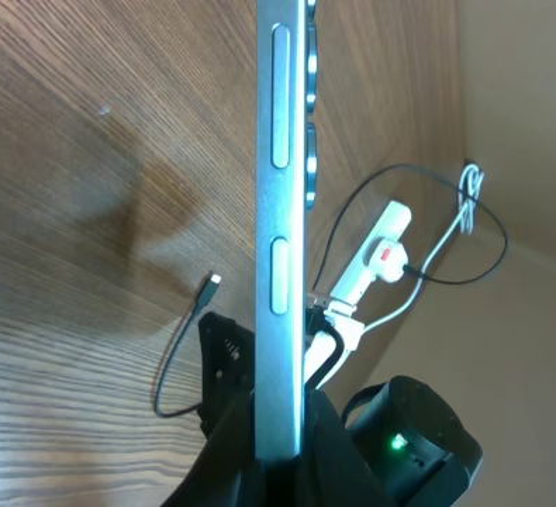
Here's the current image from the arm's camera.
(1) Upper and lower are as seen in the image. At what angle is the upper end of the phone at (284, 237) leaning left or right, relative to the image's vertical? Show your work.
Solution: Ends: upper (289, 0); lower (278, 465)
Result: right by 1 deg
